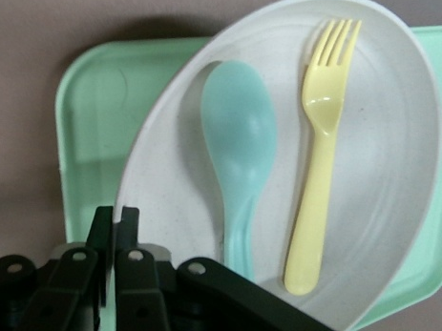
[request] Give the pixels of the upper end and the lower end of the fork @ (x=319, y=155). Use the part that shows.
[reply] (x=334, y=19) and (x=303, y=297)
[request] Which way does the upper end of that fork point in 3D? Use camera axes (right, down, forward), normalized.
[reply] x=0.07, y=-0.94, z=-0.33
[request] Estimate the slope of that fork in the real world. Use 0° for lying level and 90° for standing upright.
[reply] 1 degree
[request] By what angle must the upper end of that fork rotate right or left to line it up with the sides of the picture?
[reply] turn it 6 degrees left
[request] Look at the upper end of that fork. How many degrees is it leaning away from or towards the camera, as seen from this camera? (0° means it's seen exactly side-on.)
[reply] 18 degrees towards
